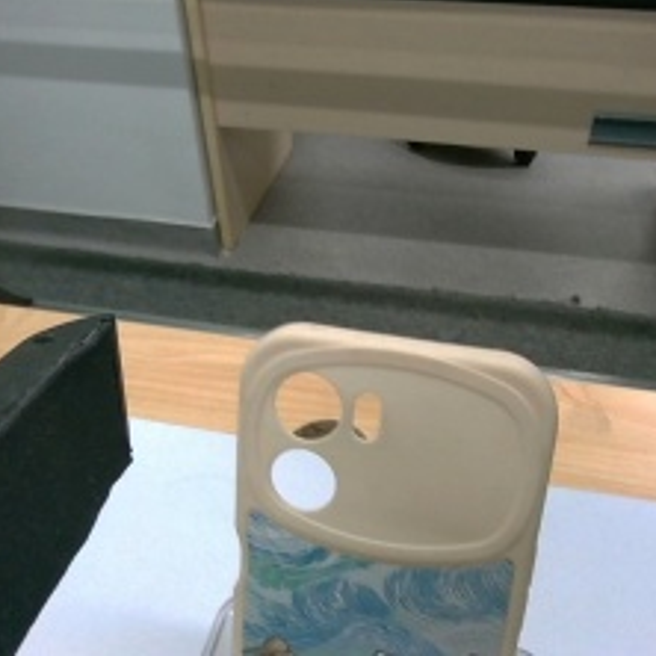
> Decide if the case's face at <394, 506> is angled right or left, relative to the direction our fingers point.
Left
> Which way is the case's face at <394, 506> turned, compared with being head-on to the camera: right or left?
Left
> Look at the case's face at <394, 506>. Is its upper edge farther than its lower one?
No
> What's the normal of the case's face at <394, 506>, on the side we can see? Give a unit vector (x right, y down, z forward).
x=-0.24, y=0.27, z=-0.93
